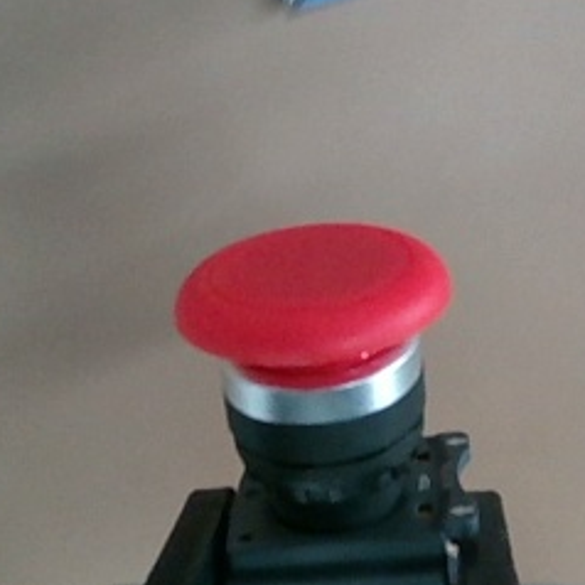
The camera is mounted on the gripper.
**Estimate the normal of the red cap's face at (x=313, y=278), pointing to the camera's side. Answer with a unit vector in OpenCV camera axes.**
[-0.11, -0.88, -0.47]

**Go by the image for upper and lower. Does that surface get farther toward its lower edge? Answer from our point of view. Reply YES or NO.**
NO

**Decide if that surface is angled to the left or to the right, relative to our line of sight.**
To the left

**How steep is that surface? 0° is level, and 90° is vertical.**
89°

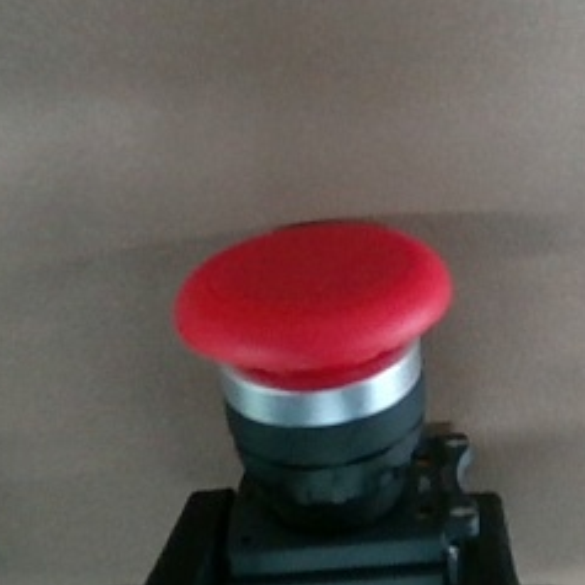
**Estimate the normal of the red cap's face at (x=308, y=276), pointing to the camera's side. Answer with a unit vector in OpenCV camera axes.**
[-0.10, -0.82, -0.57]

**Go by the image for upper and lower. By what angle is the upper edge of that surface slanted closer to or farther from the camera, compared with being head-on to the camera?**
Farther from the camera by 56°

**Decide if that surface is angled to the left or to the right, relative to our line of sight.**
To the left

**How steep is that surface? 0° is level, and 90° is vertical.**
77°

